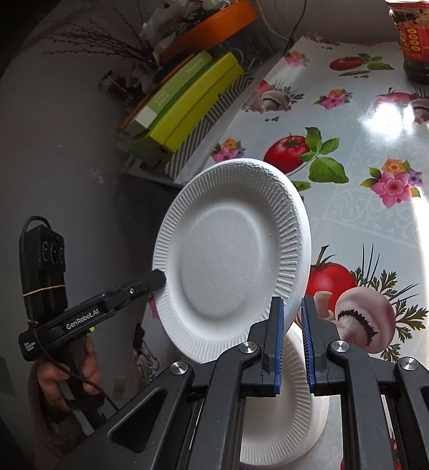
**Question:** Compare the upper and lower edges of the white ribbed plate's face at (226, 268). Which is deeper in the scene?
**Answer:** The upper edge

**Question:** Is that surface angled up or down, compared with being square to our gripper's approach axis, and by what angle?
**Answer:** Up by 30 degrees

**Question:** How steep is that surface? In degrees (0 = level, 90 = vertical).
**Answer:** 6 degrees

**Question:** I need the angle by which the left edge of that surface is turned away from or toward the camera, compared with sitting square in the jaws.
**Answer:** Away from the camera by 27 degrees

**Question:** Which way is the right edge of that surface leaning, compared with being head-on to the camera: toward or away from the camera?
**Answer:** Toward the camera

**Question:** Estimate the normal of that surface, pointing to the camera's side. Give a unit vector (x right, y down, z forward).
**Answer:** [-0.71, -0.27, -0.66]

